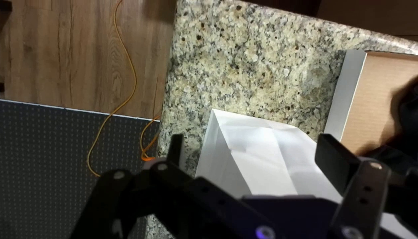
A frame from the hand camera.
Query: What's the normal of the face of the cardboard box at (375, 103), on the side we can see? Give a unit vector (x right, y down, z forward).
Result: (0.12, 0.29, -0.95)
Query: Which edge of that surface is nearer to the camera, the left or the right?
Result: The left edge
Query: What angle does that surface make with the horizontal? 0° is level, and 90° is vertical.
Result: 1 degree
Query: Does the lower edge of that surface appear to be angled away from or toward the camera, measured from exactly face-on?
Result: Away
